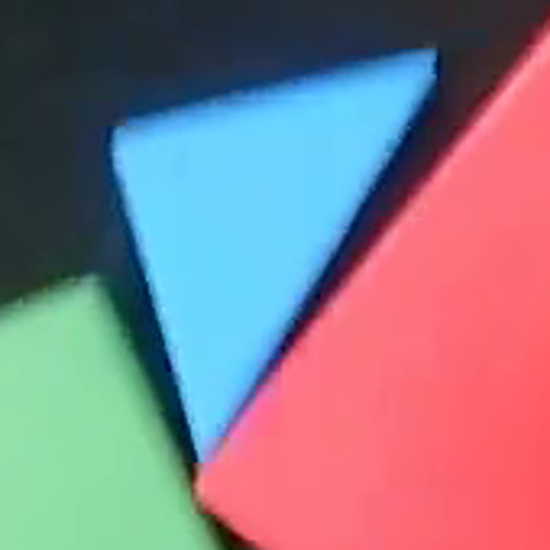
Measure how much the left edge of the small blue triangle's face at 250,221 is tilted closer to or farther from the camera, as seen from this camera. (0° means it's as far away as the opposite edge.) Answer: Farther from the camera by 5 degrees
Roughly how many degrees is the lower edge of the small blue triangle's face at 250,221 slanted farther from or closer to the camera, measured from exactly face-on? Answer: Farther from the camera by 5 degrees
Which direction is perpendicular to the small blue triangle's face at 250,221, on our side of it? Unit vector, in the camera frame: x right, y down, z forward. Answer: [-0.08, 0.13, -0.99]
